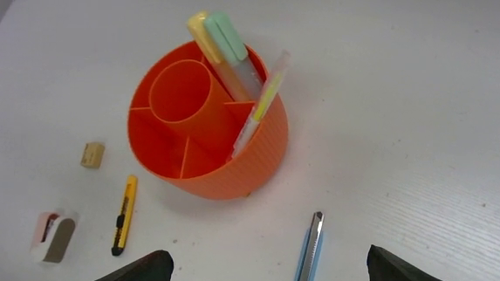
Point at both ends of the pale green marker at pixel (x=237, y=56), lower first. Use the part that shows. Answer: (x=260, y=96) and (x=212, y=12)
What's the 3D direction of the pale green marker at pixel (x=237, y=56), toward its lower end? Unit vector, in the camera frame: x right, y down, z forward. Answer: (0.51, 0.79, 0.33)
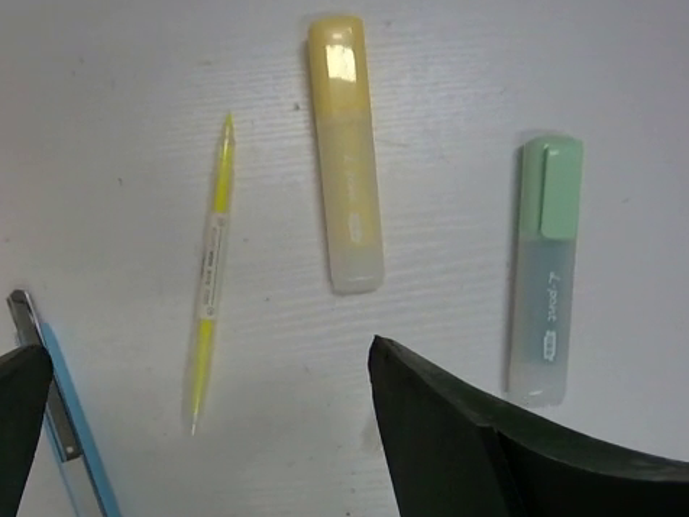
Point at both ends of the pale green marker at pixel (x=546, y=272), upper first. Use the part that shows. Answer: (x=553, y=136) and (x=538, y=407)
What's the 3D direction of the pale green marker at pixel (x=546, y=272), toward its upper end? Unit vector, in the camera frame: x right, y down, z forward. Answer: (0.03, -1.00, -0.02)
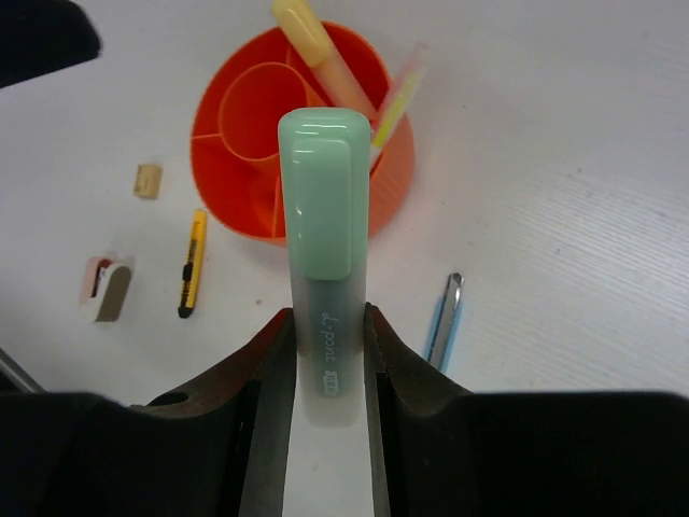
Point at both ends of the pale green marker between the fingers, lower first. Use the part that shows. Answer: (x=330, y=426) and (x=326, y=108)
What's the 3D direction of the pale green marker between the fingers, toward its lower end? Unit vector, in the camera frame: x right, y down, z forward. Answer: (-0.01, 0.83, 0.56)
